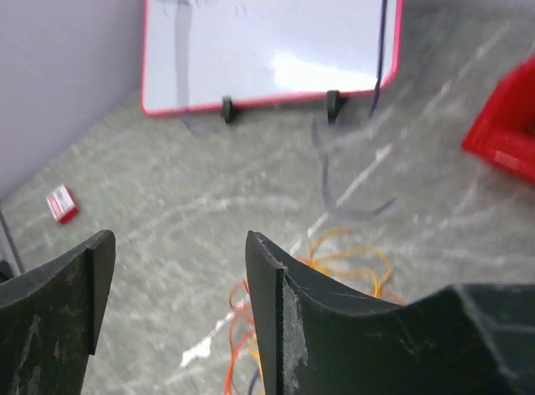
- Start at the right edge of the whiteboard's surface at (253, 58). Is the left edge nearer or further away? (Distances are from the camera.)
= further away
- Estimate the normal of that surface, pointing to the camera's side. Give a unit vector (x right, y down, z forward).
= x=-0.47, y=0.00, z=-0.88
